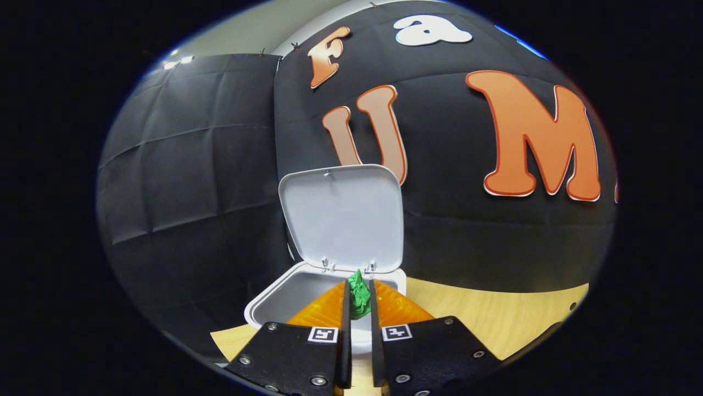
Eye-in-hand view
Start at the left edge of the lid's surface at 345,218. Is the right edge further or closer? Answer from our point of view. closer
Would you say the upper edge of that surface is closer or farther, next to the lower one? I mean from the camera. closer
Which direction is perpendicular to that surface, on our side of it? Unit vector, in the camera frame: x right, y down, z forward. (-0.26, 0.36, -0.90)
